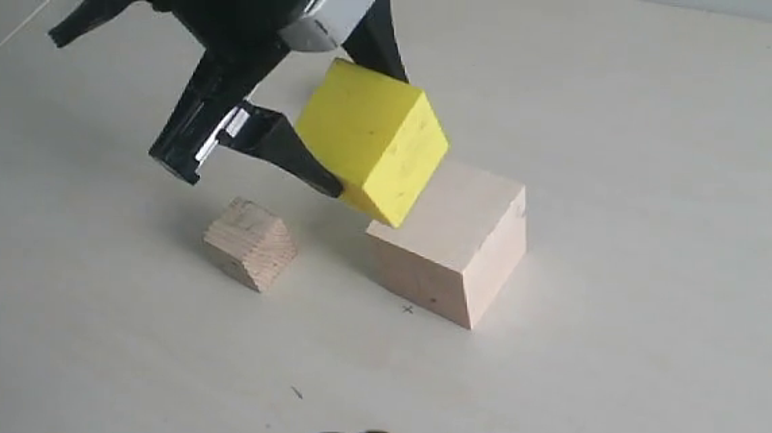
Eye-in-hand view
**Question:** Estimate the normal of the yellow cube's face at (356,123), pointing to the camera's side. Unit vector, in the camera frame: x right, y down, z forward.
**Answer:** [-0.34, -0.22, -0.92]

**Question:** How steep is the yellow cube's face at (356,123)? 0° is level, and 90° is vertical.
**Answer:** 26°.

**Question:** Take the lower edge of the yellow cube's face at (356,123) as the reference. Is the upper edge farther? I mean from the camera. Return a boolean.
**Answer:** True

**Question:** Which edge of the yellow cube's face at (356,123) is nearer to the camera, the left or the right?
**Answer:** Right.

